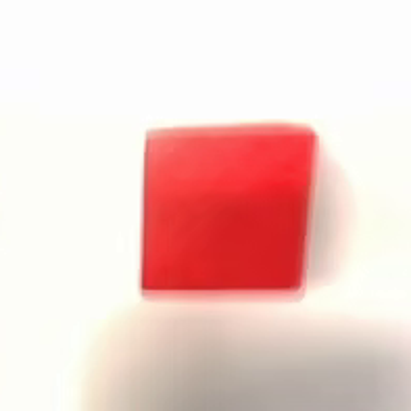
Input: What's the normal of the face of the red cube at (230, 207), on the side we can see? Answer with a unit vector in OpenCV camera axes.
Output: (0.11, 0.12, -0.99)
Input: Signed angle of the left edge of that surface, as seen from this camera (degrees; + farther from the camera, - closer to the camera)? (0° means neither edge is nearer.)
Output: -8
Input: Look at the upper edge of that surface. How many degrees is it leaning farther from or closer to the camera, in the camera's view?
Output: 7° closer to the camera
